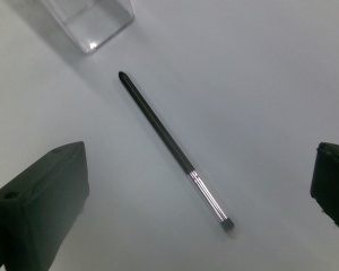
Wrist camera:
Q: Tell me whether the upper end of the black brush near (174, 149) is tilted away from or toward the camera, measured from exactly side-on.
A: Away
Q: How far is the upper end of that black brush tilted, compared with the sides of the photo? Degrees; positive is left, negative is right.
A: 36
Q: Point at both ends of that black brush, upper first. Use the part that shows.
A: (119, 72) and (231, 229)
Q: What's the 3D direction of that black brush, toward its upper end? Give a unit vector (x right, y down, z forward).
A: (-0.57, -0.79, 0.21)
